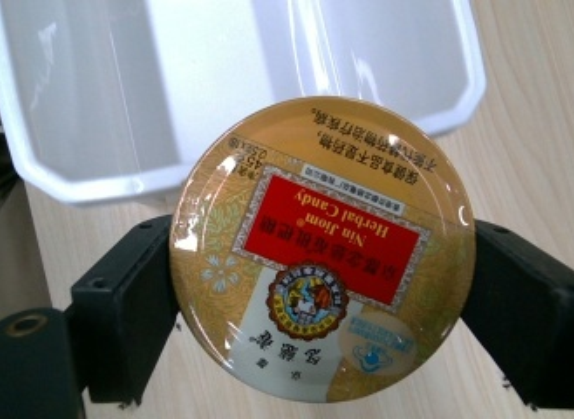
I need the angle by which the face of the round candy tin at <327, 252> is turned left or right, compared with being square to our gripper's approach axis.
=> 1 degree right.
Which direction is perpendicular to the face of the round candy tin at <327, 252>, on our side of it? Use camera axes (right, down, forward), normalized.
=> (0.05, 0.02, -1.00)
